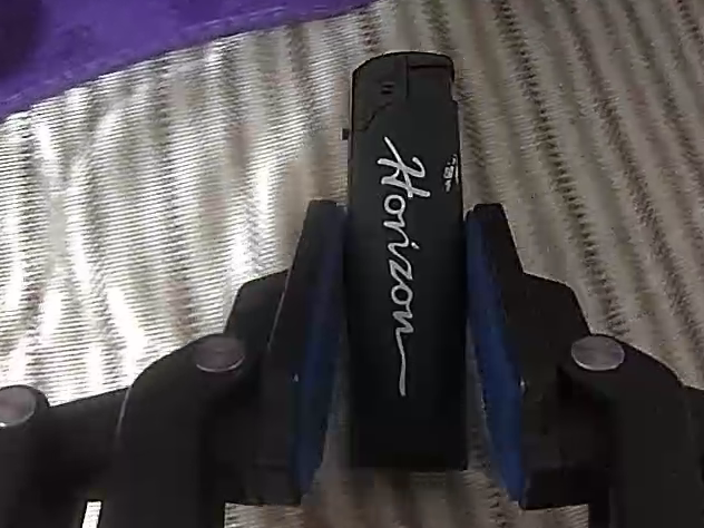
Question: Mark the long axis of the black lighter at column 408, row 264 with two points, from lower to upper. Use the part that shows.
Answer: column 404, row 473 and column 411, row 52

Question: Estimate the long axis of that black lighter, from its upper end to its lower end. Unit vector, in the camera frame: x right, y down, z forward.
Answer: x=-0.04, y=0.98, z=-0.21

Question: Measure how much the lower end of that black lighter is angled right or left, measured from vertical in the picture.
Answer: 1 degree left.

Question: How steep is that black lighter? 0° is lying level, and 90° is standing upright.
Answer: 0 degrees.

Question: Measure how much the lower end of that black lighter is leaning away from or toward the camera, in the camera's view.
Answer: 14 degrees toward.

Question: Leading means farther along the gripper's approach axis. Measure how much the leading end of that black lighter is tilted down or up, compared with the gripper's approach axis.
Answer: 44 degrees up.

